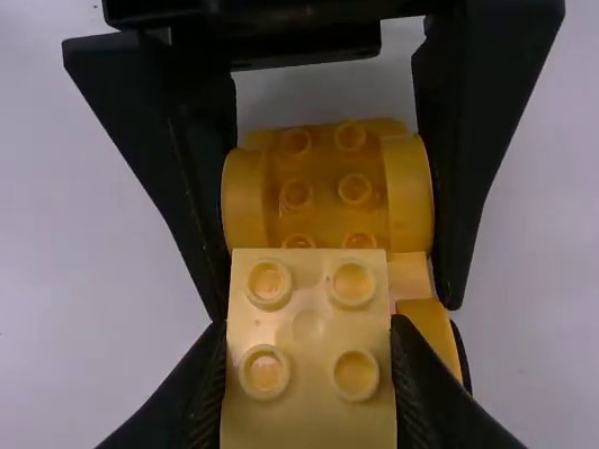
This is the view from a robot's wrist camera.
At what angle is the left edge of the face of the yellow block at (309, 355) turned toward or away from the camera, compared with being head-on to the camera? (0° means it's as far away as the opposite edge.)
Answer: 1° away from the camera
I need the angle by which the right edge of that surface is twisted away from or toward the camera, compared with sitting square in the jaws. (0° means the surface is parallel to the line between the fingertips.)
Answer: 1° toward the camera
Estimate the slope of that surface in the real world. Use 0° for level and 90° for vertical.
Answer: 4°
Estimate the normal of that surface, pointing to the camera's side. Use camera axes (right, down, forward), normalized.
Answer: x=-0.04, y=-0.35, z=-0.93
